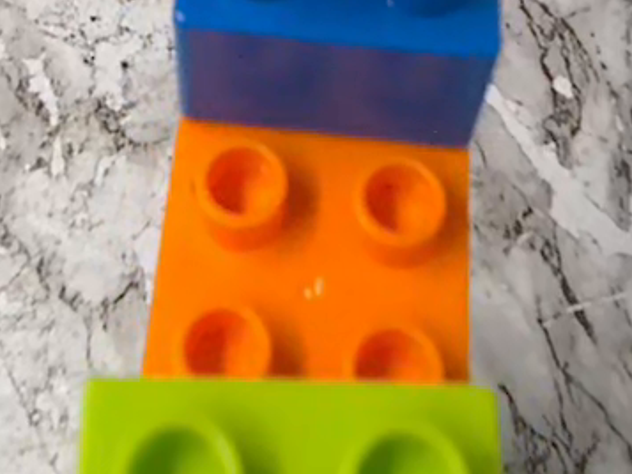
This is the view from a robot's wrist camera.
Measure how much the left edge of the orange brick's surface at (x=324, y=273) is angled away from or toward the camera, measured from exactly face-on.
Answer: 0°.
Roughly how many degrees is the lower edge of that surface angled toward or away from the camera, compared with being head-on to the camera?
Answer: 20° toward.
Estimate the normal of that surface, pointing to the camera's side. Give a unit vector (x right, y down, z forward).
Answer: (0.00, -0.37, -0.93)
